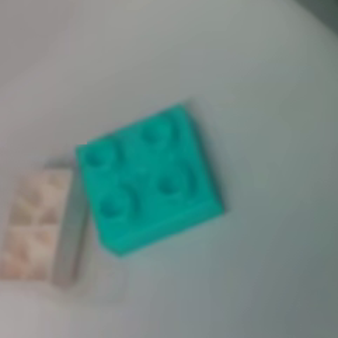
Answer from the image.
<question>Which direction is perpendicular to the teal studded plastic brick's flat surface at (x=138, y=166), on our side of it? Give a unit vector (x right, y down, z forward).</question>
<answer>[-0.37, -0.34, -0.87]</answer>
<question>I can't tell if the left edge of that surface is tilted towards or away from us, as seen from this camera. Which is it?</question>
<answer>away</answer>
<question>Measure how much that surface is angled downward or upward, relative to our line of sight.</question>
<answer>up by 22 degrees</answer>
